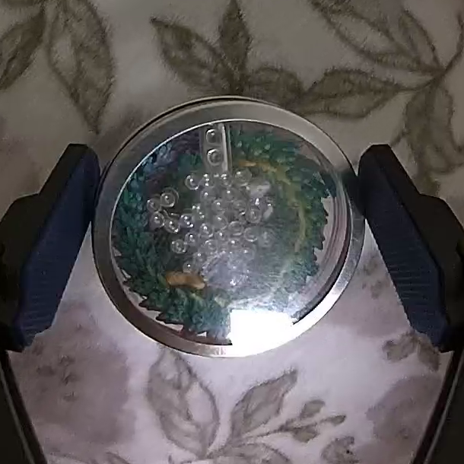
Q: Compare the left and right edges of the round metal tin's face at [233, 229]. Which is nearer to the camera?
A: left
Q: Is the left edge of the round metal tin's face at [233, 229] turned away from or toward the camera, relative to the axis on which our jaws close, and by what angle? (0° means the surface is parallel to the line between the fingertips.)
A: toward by 7°
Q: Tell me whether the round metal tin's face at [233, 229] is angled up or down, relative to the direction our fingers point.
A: up
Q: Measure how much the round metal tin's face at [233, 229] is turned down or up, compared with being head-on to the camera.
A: down by 13°
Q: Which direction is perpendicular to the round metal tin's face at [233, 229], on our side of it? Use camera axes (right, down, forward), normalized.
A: [0.15, 0.23, -0.96]
